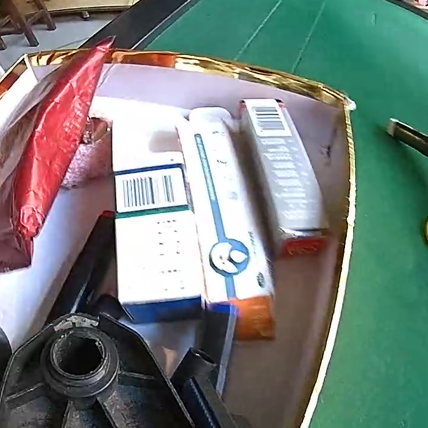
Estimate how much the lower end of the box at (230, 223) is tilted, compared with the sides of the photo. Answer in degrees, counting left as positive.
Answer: -14
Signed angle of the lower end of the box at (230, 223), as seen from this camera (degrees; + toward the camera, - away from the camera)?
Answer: 33
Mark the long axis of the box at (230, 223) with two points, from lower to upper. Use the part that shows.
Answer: (252, 341) and (196, 108)
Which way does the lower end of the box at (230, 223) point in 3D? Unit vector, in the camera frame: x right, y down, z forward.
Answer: (0.18, 0.84, -0.51)
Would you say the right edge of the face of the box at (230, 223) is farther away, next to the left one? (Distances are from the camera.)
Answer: yep
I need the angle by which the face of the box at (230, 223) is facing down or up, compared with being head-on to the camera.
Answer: up by 32 degrees
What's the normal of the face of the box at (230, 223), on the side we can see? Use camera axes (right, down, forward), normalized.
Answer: (0.14, -0.54, -0.83)
